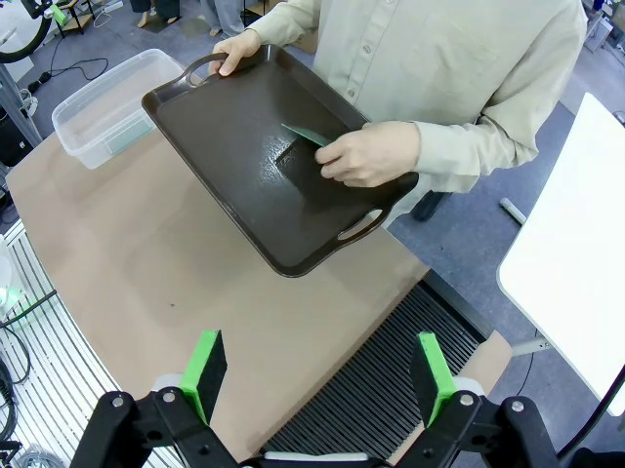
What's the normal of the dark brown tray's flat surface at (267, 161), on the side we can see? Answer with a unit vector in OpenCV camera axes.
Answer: (0.17, -0.37, -0.91)
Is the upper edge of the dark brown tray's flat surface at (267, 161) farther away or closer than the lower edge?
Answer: farther away
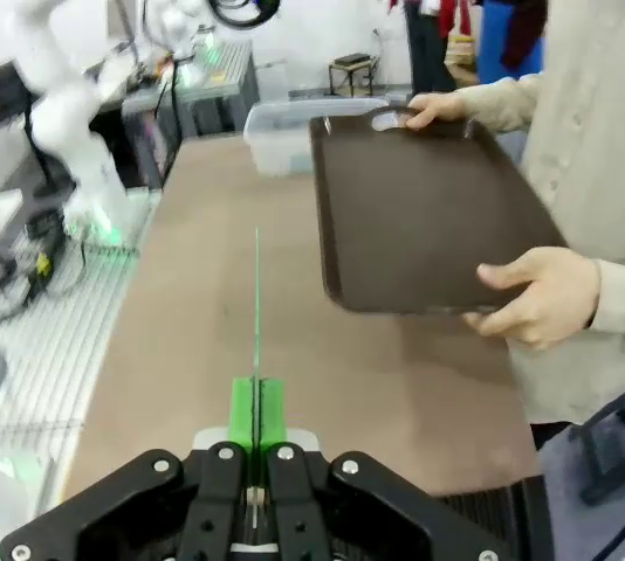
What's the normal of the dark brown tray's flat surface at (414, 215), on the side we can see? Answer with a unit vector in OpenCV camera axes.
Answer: (-0.01, -0.69, -0.72)
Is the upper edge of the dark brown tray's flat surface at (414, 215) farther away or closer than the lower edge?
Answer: farther away
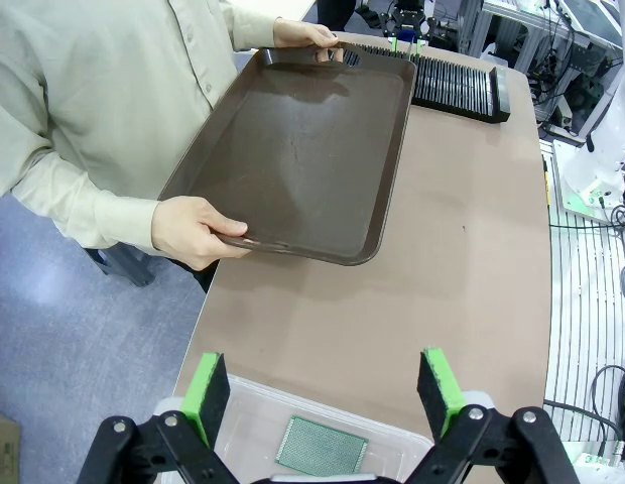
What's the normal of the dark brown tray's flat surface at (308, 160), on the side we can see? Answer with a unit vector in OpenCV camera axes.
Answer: (-0.13, -0.45, -0.88)
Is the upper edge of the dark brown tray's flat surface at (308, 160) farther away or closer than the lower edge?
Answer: farther away
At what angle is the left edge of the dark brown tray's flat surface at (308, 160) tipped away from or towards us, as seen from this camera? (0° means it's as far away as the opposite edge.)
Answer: away by 10 degrees
